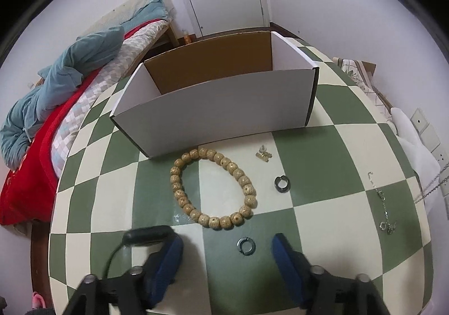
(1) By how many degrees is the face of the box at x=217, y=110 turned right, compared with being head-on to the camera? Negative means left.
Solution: 6
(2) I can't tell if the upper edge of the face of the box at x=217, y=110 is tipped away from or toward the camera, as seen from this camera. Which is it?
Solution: Toward
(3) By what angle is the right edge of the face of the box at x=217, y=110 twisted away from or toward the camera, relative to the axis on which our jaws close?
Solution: 6 degrees away
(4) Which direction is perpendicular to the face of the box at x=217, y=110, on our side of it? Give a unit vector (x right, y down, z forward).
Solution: x=0.10, y=0.82, z=-0.57
